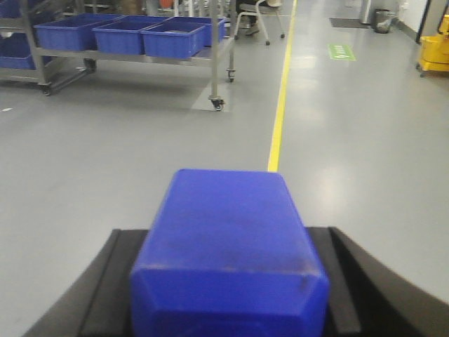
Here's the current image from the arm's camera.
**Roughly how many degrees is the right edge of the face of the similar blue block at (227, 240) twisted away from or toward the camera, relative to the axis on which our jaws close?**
2° toward

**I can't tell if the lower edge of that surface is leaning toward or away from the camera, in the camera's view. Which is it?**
Toward

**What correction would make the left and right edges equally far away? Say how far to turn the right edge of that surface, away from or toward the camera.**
Turn it 1° away from the camera

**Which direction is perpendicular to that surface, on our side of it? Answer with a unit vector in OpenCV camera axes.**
(-0.01, -0.92, -0.40)

